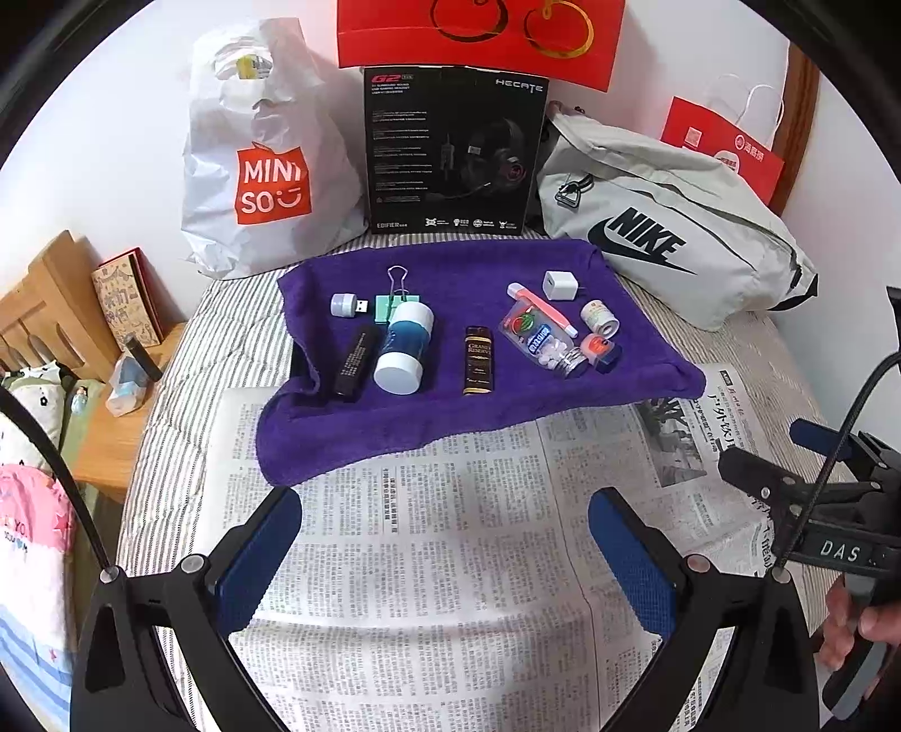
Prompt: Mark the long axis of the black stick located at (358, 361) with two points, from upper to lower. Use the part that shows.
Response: (376, 325) and (341, 398)

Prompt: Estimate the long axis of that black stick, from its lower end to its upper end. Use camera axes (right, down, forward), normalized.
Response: [0.21, -0.75, 0.62]

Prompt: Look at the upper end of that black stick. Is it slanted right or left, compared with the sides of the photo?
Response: Right

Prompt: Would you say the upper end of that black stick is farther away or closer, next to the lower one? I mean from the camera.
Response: Farther away

